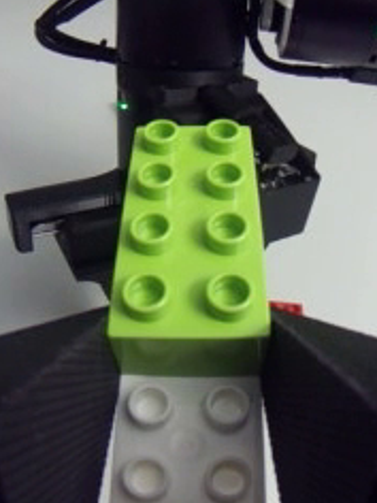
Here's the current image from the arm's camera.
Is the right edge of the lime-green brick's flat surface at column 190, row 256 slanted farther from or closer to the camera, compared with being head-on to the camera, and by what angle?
2 deg closer
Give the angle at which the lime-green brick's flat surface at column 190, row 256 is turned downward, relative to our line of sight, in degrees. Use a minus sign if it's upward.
-36
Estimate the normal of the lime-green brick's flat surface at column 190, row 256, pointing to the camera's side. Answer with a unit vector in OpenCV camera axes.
x=-0.04, y=-0.59, z=-0.81
